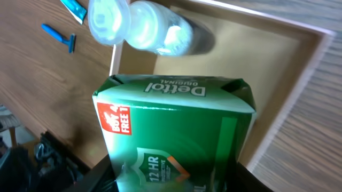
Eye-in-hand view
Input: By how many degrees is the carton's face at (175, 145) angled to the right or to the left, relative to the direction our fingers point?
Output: To the left by 6 deg.
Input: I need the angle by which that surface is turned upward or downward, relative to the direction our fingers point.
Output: Downward by 5 deg.
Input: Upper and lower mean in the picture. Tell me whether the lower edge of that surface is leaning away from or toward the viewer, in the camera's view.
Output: Away from the viewer.
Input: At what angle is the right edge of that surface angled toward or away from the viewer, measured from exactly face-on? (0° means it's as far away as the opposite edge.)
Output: Toward the viewer by 7 deg.
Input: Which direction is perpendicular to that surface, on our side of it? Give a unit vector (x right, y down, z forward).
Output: [-0.11, 0.49, -0.86]
